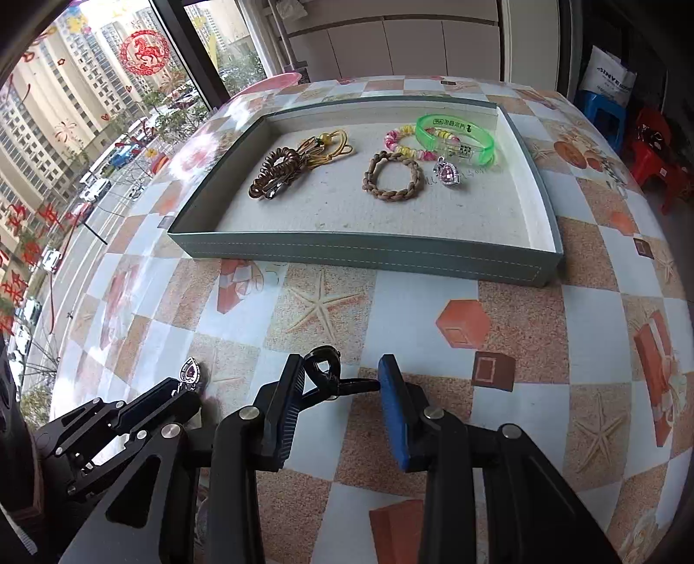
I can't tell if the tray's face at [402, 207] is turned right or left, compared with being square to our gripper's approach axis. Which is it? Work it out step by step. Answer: Normal (right, down, forward): [-0.21, -0.50, -0.84]
Fingers: [-0.03, -0.20, 0.98]
Result: left
